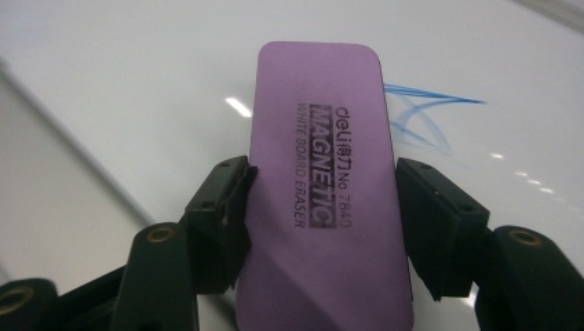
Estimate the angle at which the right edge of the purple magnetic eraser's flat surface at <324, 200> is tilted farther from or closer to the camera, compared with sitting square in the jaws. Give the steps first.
Normal (right, down, forward): [0.01, -0.38, -0.93]
Line between the fingertips: [1.00, 0.01, 0.01]
Result: 0 degrees
